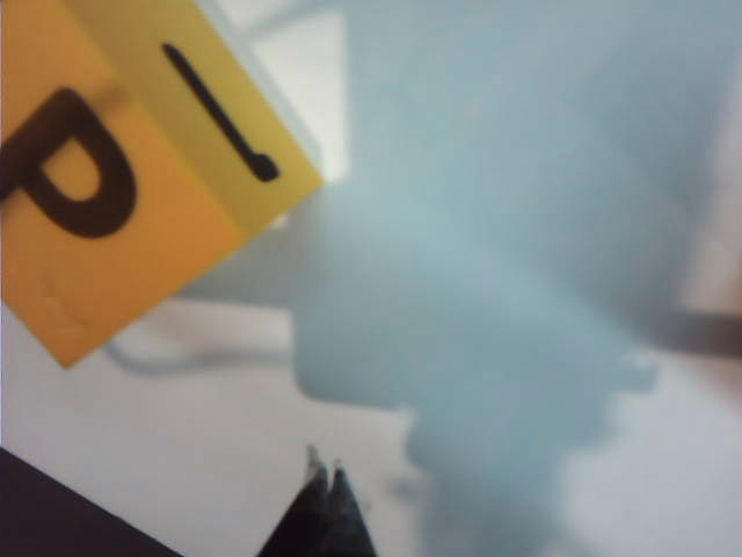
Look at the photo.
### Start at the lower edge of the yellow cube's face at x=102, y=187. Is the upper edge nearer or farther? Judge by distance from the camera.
Nearer

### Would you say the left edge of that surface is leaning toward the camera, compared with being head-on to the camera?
Nope

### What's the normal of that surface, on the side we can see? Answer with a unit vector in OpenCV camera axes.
[-0.18, 0.35, -0.92]

